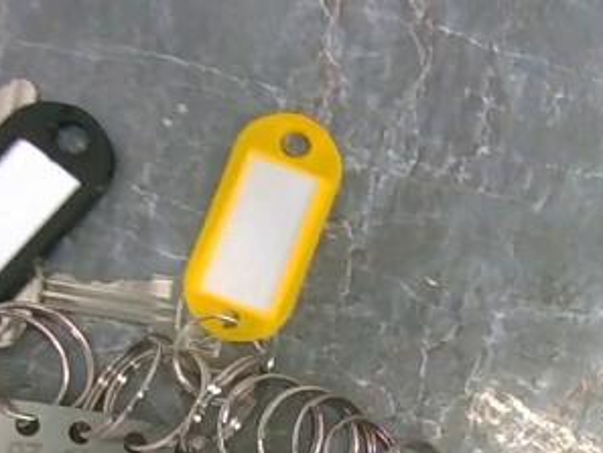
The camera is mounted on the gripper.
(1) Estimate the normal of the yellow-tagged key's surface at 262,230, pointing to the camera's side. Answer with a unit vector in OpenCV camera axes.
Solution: (-0.04, -0.32, -0.95)
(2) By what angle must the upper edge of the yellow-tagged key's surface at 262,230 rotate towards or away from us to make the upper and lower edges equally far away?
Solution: turn it 19 degrees towards us
